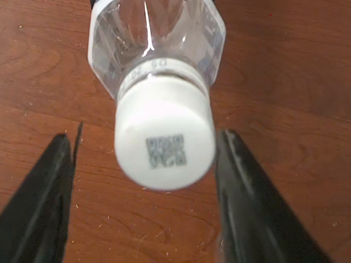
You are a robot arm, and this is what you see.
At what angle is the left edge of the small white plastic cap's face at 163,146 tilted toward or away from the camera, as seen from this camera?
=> toward by 5 degrees
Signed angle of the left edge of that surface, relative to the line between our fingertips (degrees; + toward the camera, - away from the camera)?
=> 2
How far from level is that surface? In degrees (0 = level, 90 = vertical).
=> 32 degrees
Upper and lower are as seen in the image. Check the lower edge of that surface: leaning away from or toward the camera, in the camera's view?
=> away
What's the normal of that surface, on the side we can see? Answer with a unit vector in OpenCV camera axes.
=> x=0.09, y=0.65, z=-0.75
